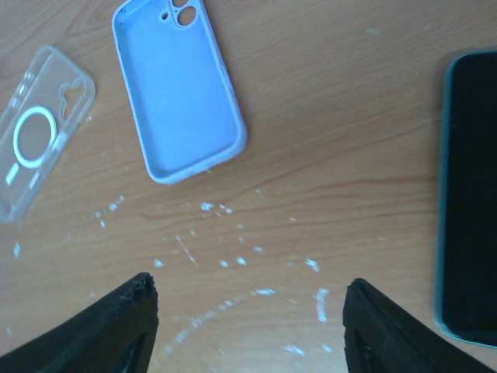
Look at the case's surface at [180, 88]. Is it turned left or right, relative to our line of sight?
left

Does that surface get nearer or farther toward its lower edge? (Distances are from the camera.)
nearer

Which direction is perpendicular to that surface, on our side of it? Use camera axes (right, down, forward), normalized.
[-0.32, -0.09, -0.94]

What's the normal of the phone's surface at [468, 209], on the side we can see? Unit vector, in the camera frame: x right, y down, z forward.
[-0.34, -0.07, -0.94]

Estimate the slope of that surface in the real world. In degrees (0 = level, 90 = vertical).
1 degree

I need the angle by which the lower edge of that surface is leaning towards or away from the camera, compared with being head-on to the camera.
0 degrees

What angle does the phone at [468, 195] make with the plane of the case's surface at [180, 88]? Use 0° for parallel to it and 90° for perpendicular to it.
1 degree

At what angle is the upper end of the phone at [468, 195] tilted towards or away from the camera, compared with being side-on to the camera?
away from the camera by 4 degrees

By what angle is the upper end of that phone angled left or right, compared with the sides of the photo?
right by 2 degrees

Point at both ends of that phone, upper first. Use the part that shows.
[472, 52] and [463, 340]

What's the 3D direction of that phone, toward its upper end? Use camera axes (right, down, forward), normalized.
[0.07, -1.00, 0.05]

